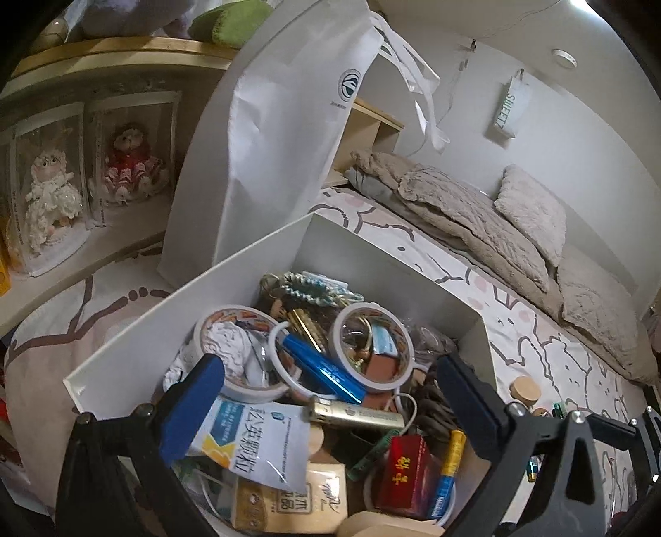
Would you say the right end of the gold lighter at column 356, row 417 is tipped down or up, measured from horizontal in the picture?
down
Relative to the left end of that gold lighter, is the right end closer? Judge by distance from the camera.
no
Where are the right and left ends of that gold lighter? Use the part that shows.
column 405, row 423 and column 308, row 407
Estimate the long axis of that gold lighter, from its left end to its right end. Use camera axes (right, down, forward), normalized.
x=0.88, y=0.39, z=0.26
